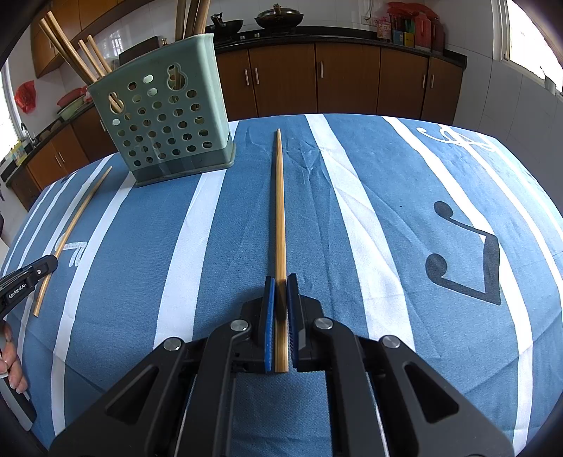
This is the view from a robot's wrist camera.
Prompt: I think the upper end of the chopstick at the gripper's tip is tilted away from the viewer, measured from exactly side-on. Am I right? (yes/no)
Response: yes

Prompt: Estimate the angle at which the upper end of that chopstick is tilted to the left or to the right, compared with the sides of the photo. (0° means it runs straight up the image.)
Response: to the left by 1°

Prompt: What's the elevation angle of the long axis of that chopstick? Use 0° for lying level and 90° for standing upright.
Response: 1°

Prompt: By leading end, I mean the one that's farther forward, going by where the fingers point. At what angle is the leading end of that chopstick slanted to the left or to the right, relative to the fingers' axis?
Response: to the left by 1°

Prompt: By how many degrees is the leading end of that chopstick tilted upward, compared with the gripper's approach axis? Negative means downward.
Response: 34

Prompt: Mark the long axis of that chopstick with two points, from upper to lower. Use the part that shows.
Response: (279, 128) and (282, 372)

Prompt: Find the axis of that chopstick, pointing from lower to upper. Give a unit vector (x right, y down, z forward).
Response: [-0.01, -0.75, 0.66]

